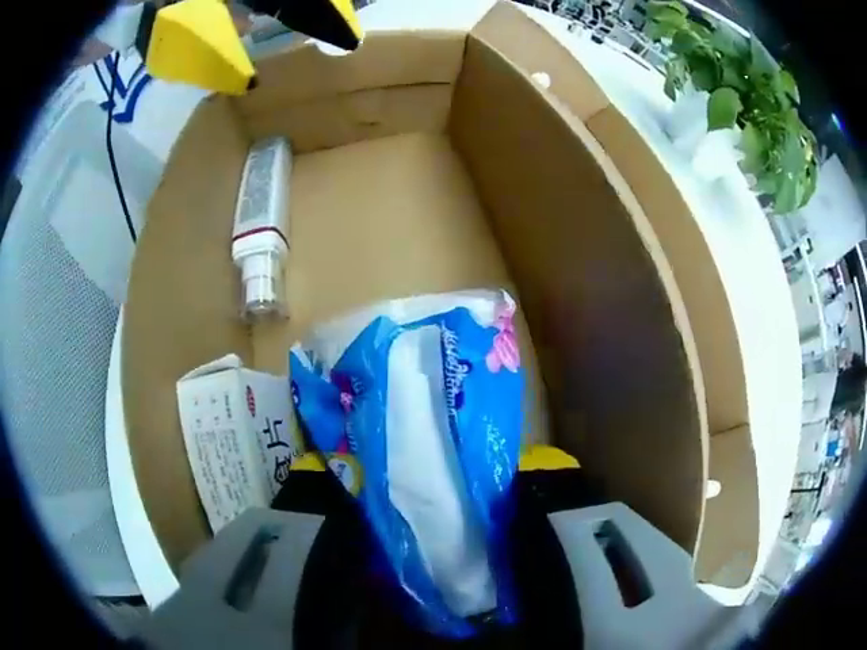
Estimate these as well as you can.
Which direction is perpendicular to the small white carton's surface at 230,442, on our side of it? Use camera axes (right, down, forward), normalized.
(0.12, -0.28, -0.95)
